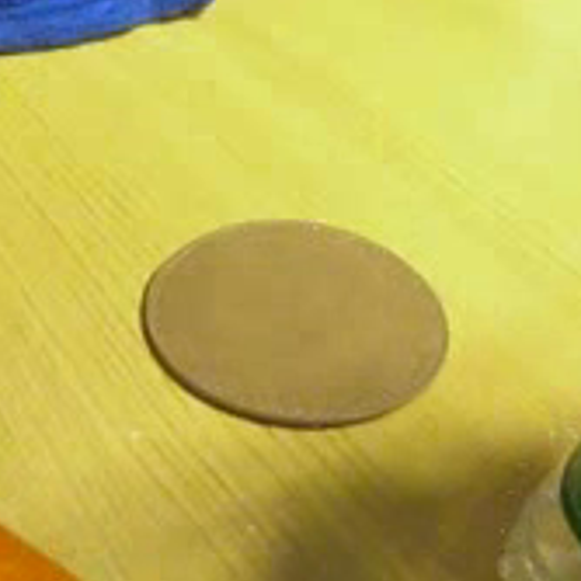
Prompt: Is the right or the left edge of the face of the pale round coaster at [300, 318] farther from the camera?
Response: the right edge

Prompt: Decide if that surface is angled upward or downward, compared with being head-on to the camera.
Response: upward

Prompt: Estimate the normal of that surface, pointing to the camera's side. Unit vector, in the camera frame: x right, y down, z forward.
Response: x=0.23, y=-0.71, z=-0.67

